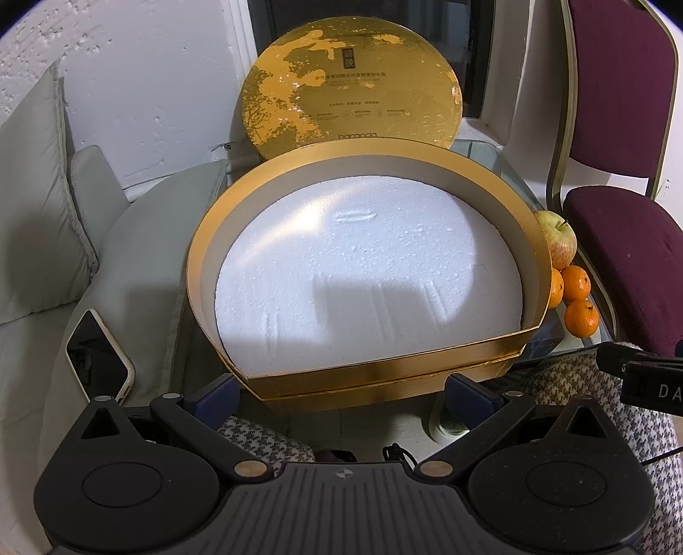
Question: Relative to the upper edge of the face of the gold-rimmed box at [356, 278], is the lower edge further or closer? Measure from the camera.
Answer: Closer.

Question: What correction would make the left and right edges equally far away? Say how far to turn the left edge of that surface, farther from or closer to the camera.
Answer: Turn it closer to the camera by 3 deg.

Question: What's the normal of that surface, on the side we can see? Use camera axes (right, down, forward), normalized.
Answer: [-0.08, -0.61, -0.78]

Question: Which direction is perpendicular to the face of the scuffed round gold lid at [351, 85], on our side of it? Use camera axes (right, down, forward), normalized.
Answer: [-0.03, 0.04, -1.00]

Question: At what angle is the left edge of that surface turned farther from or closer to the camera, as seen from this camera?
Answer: 0 deg.

